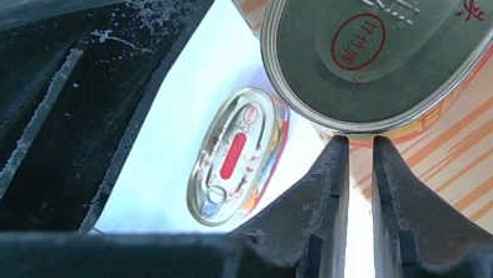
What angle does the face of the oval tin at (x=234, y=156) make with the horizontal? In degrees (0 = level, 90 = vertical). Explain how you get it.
Normal (right, down, forward): [-0.30, -0.05, -0.95]
Up: [-0.41, -0.17, -0.89]
Result: 10 degrees.
